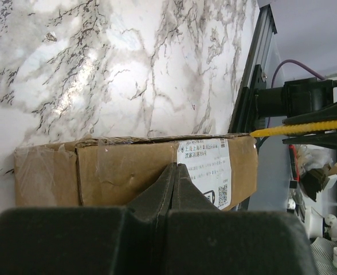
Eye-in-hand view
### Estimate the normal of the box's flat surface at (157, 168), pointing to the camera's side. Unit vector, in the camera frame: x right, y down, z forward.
[0.75, -0.05, -0.66]

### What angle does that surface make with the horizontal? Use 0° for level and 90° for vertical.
2 degrees

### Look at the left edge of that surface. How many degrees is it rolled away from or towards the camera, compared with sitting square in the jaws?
53 degrees towards

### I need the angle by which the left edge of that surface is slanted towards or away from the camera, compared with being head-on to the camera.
46 degrees towards

